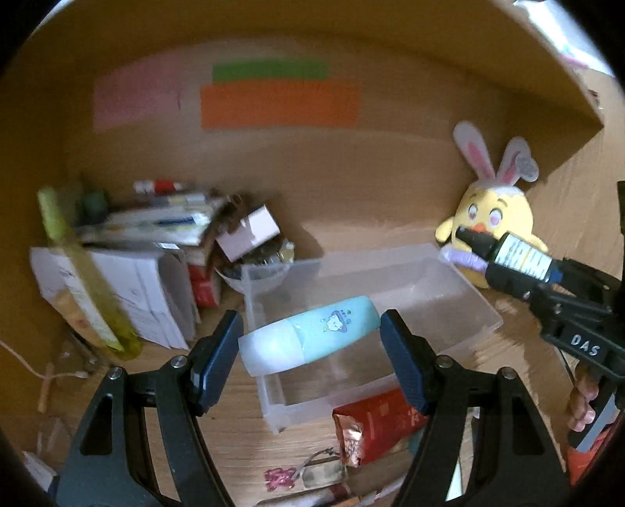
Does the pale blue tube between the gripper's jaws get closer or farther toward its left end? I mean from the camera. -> Closer.
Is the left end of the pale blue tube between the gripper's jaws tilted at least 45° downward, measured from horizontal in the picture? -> No.
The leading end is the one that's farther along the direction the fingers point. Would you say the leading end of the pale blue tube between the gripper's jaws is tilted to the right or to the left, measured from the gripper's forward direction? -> Right.
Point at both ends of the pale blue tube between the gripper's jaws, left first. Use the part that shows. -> 242,360 and 376,309
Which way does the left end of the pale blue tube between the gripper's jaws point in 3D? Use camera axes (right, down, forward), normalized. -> (-0.91, 0.27, -0.30)
